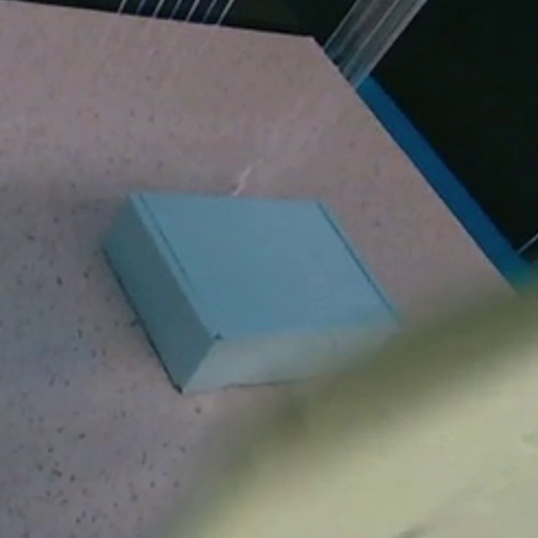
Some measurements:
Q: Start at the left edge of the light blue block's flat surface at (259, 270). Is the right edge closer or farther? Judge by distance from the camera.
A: farther
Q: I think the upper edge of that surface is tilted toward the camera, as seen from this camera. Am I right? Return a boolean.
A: false
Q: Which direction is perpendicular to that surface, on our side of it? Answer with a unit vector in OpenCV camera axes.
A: [0.54, -0.65, -0.53]
